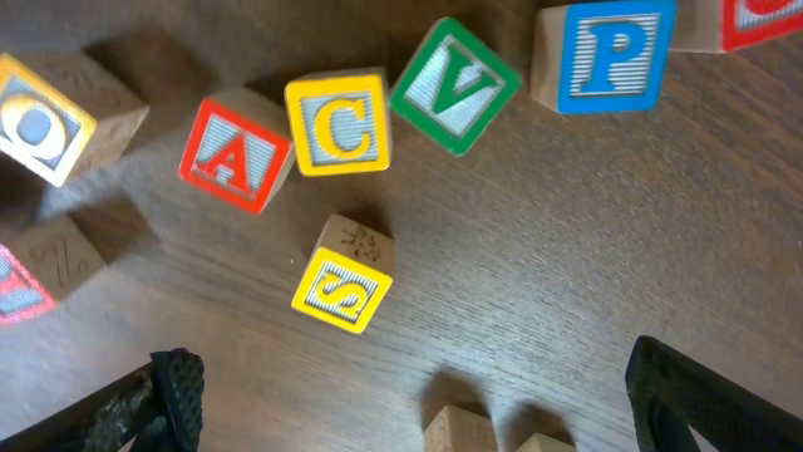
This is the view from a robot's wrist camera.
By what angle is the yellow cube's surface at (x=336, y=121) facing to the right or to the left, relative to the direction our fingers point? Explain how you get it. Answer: Normal (right, down, forward): (-0.02, 0.45, -0.89)
Fingers: (0.01, -0.44, 0.90)
Result: 1 degree left
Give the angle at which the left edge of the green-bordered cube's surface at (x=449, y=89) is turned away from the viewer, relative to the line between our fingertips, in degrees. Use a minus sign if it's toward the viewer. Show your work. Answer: Normal (right, down, forward): (-0.01, 0.42, -0.91)
Line between the fingertips: (1.00, 0.01, 0.00)
Result: 0
